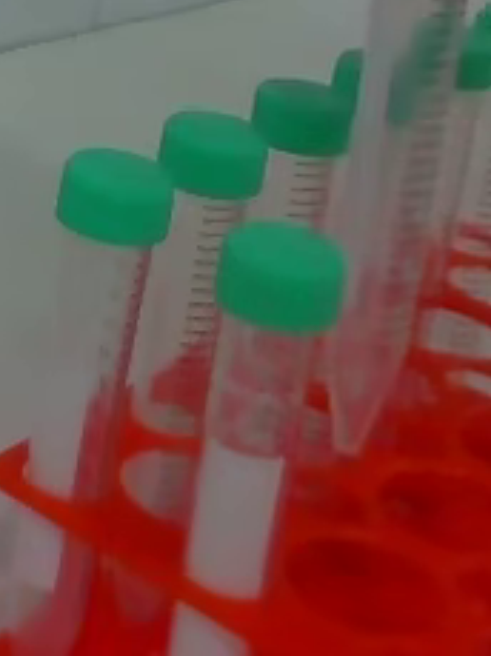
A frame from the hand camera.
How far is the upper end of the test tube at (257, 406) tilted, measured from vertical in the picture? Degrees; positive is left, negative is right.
-12
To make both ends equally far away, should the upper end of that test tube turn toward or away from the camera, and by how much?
turn it 32 deg away from the camera
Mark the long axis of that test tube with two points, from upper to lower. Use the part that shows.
(295, 225) and (218, 596)
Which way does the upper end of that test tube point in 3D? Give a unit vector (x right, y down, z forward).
(0.19, -0.85, -0.49)
